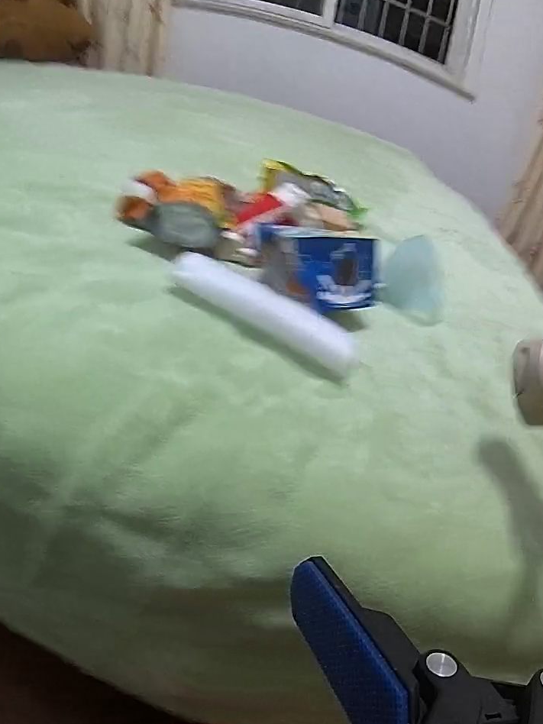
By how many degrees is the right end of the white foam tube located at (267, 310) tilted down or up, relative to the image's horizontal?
Down by 29°
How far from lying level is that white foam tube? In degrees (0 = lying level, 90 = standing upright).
3°
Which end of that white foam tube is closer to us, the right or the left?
The right end
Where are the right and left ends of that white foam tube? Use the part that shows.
(356, 363) and (174, 262)
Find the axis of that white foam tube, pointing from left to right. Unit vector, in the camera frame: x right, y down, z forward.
(0.86, 0.50, -0.11)
